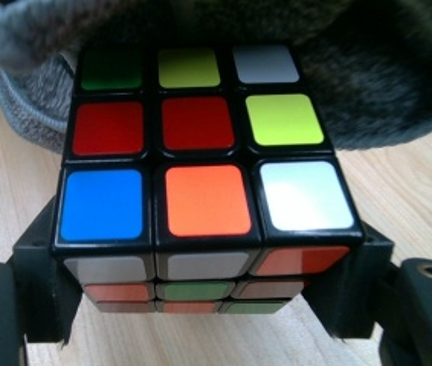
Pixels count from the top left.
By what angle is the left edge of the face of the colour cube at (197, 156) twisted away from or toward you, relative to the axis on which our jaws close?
Away by 2 deg
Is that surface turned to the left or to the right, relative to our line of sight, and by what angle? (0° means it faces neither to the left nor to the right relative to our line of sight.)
Right by 5 deg
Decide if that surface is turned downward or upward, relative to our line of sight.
Up
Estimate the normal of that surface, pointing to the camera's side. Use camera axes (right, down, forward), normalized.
x=0.13, y=-0.45, z=-0.88
